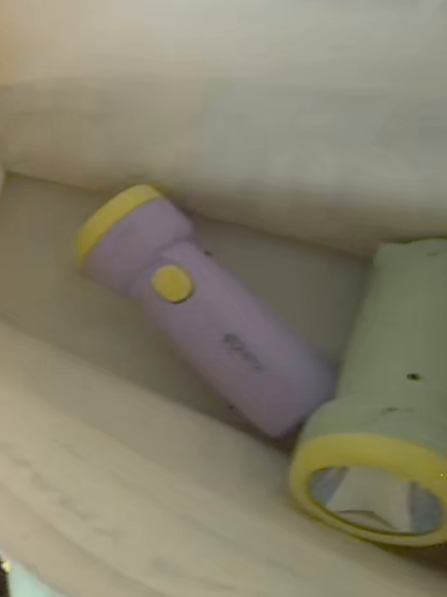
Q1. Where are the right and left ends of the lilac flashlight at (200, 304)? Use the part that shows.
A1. (316, 415) and (99, 208)

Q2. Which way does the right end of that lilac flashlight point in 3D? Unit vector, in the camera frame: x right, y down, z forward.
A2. x=0.67, y=0.73, z=-0.14

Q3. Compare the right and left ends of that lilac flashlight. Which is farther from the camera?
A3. The left end

